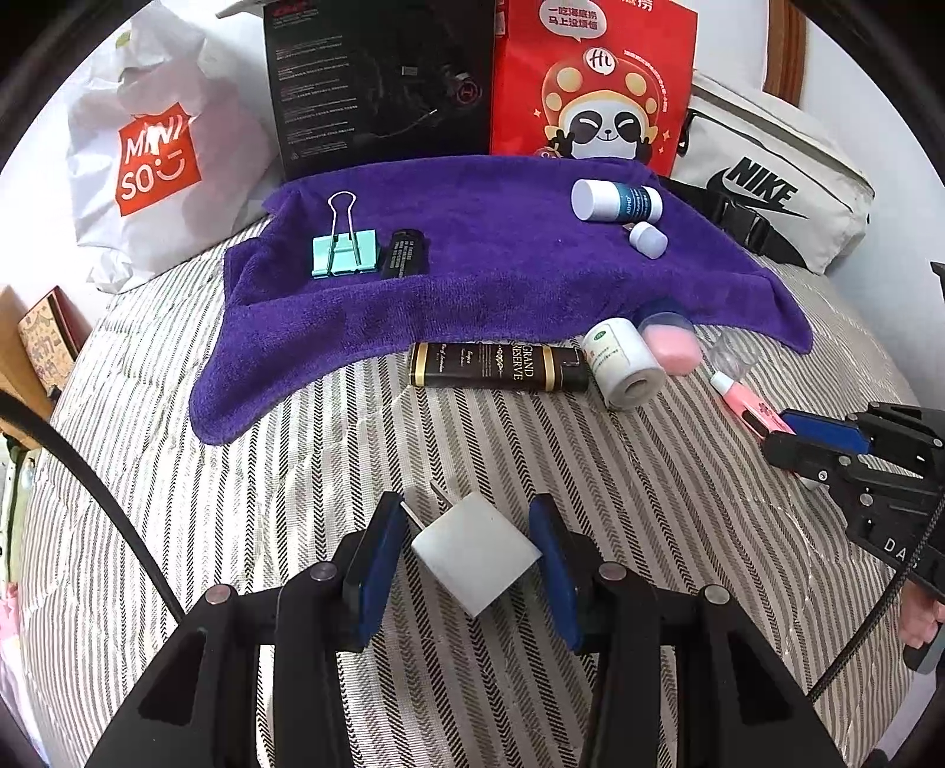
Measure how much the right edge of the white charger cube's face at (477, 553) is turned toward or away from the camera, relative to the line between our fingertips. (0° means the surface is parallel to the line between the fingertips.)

Away by 1°.

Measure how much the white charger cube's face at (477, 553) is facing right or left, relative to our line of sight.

Right by 4°.

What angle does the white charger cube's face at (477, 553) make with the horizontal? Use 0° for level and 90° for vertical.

6°.

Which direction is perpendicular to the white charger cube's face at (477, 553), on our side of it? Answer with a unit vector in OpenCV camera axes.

x=0.05, y=-0.56, z=-0.83

